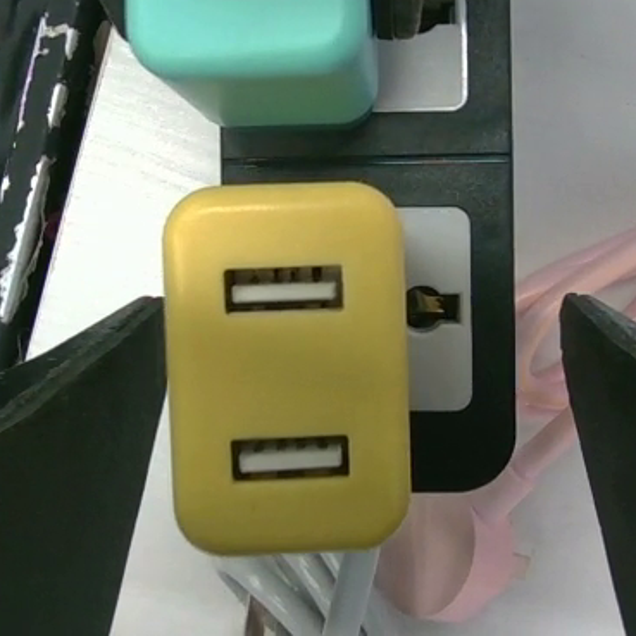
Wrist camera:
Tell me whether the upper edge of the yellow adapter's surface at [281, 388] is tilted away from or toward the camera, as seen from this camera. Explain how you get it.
Normal (right, down, forward): (-0.03, 0.14, -0.99)
Result: Toward.
